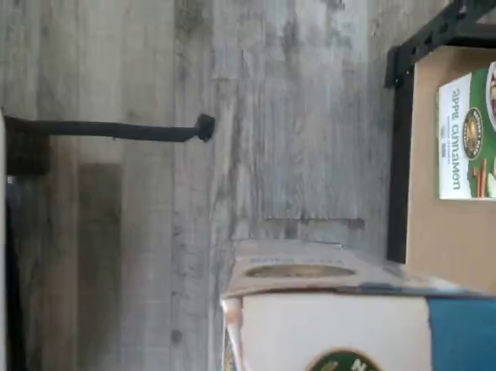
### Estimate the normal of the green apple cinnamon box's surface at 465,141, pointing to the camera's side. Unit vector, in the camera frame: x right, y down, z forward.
x=-1.00, y=0.02, z=-0.08

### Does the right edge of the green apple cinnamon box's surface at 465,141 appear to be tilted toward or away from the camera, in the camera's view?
Toward

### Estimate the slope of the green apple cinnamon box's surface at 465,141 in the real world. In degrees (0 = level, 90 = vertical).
88 degrees

